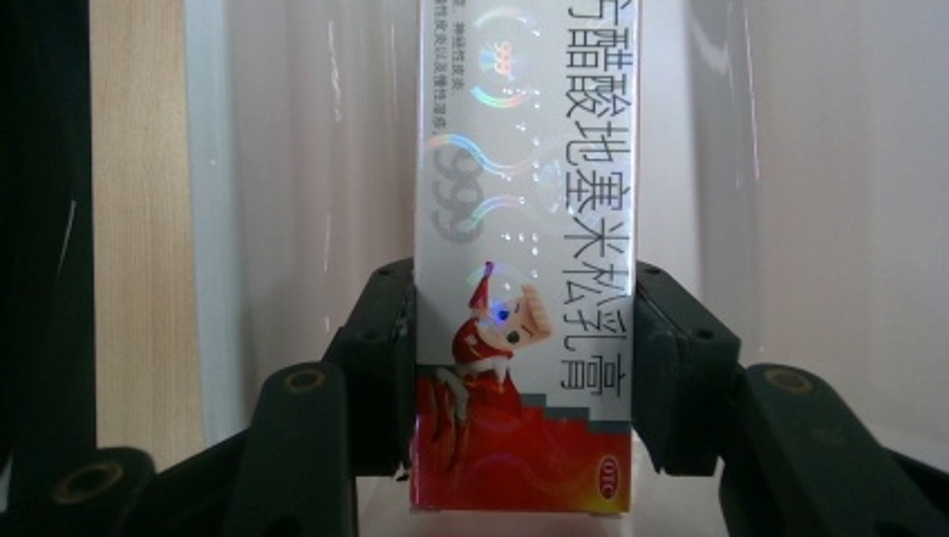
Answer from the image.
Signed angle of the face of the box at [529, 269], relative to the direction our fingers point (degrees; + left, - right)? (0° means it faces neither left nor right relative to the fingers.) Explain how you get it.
Normal (right, down, forward): (-0.05, -0.01, -1.00)
Fingers: (-0.01, -0.31, 0.95)
Result: 3
